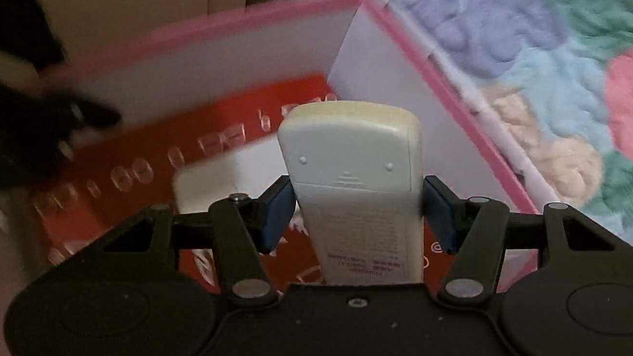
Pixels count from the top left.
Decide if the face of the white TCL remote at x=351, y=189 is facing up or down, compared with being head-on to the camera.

Down

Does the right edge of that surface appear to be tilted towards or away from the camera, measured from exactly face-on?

Towards

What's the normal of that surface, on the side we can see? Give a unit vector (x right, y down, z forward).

x=-0.28, y=0.49, z=-0.83

